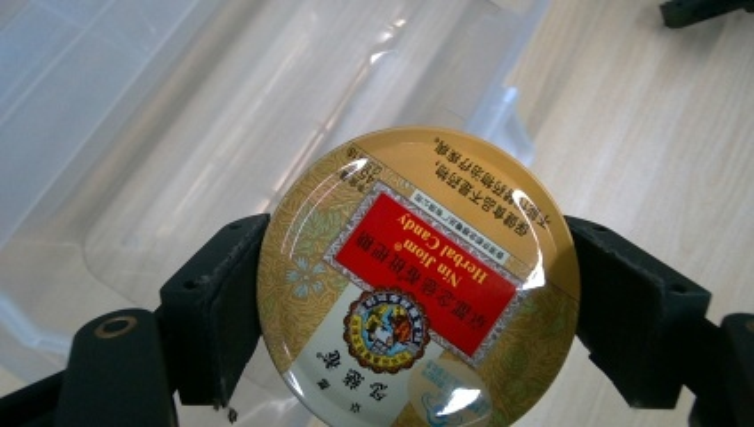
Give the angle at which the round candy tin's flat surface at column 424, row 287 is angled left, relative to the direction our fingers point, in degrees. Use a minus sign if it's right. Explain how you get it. Normal (right, down, forward): x=0.00, y=-0.06, z=-1.00
Fingers: x=0.00, y=-0.30, z=0.95
Result: 0
